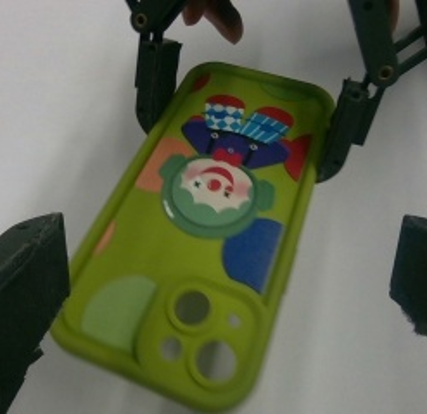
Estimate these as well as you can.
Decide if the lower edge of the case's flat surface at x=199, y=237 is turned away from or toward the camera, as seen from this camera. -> toward the camera
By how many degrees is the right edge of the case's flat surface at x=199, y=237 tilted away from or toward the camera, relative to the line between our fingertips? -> 3° toward the camera
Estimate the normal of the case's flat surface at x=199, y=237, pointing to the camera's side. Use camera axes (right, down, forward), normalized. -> [-0.02, -0.48, -0.88]
